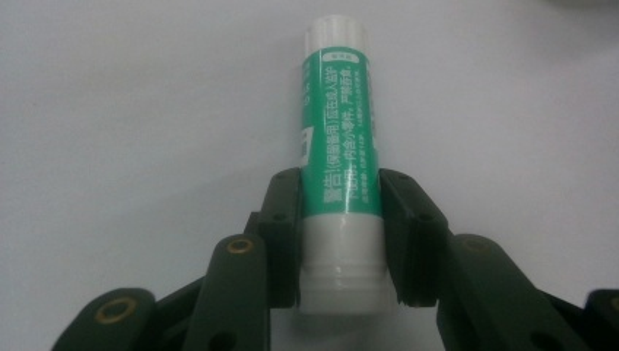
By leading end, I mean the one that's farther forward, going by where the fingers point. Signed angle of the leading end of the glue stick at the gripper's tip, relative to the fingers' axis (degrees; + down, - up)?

-55

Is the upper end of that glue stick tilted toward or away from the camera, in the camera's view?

away

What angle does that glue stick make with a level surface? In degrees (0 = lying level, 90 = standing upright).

1°

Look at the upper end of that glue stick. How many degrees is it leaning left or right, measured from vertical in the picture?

left by 1°

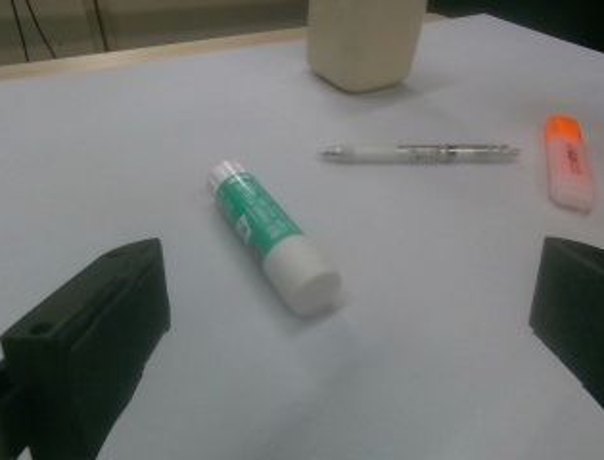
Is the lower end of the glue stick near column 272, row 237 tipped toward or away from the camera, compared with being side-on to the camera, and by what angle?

toward by 41°

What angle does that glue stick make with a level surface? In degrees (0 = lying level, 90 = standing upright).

0°

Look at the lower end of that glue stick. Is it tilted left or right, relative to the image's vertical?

right

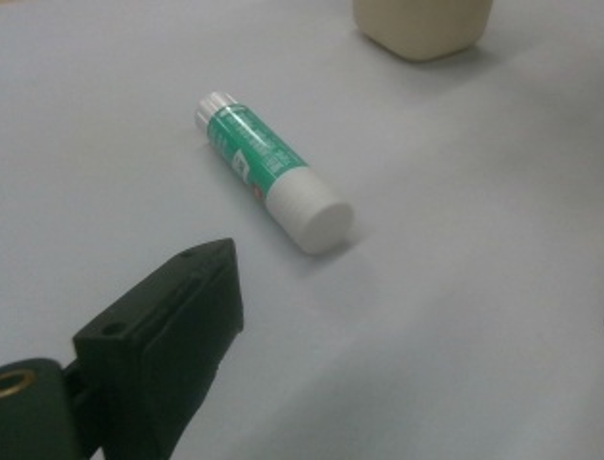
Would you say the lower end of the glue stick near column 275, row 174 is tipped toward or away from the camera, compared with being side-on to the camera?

toward

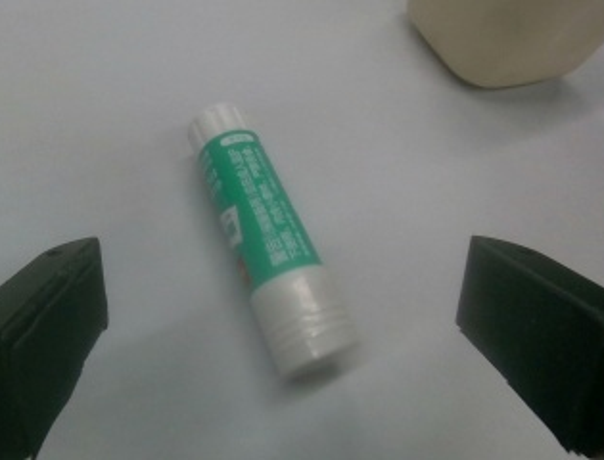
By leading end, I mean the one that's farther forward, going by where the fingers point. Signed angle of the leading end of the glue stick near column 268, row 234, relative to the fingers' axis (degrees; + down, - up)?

-44

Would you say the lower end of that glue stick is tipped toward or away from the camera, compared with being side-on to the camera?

toward

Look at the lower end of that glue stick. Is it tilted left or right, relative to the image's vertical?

right

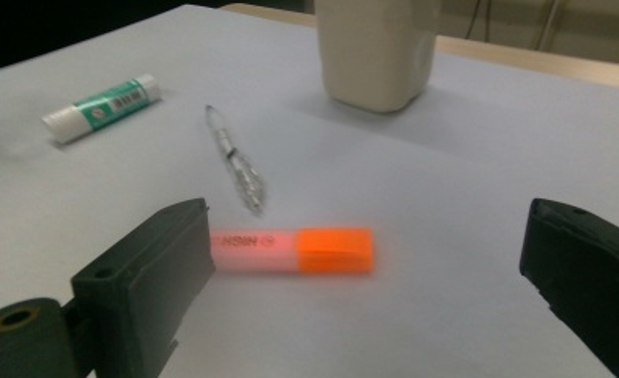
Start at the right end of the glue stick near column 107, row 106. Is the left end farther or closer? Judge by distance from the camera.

closer

